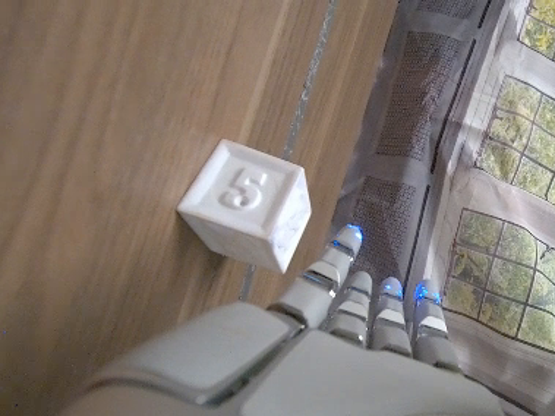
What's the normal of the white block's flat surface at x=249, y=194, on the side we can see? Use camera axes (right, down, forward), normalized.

(-0.21, -0.53, -0.82)

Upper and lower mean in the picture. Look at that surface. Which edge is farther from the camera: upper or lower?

Upper.

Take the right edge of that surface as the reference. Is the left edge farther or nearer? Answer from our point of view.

Farther.

